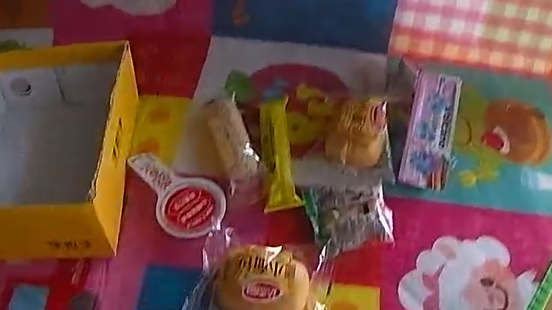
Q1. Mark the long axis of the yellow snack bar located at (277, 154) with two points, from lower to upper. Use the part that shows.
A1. (284, 210) and (271, 97)

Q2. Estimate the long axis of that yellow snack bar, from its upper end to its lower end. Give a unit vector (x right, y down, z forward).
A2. x=0.09, y=0.78, z=-0.62

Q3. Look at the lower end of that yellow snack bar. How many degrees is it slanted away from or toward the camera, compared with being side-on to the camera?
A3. toward by 39 degrees

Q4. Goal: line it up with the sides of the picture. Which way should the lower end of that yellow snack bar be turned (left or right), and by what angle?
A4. turn it left by 6 degrees

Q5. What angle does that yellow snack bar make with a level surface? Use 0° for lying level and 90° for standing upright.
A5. 0 degrees

